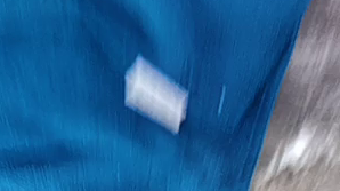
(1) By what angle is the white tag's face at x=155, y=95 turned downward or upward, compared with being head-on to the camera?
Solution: 14° down.
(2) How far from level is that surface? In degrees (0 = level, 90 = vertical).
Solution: 2°.
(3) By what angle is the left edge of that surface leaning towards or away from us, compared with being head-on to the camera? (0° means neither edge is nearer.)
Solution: 0°.
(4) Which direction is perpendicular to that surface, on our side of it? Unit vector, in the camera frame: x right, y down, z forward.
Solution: (0.04, 0.24, -0.97)
